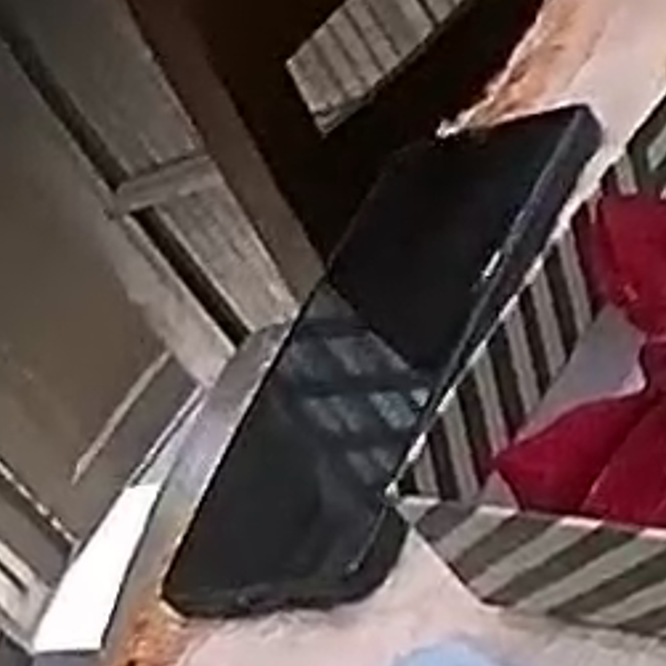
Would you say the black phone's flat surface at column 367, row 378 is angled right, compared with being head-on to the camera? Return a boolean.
False
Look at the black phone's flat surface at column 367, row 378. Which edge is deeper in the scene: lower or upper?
Upper
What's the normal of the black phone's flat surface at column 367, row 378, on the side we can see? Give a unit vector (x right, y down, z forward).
x=-0.58, y=-0.67, z=-0.47
